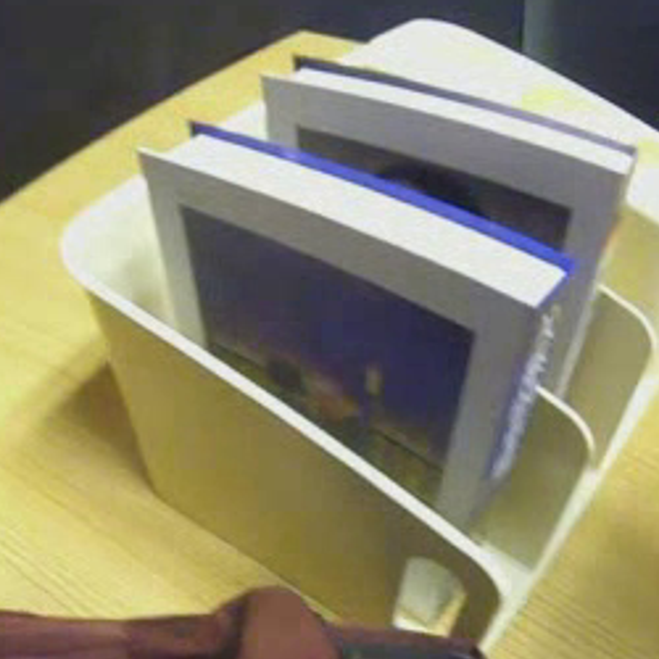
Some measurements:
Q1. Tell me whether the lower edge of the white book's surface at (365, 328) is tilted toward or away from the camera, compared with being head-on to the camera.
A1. Away

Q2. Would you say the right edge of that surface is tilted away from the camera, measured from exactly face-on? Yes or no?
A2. No

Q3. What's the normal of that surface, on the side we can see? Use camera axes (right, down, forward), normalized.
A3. [-0.61, 0.50, -0.61]

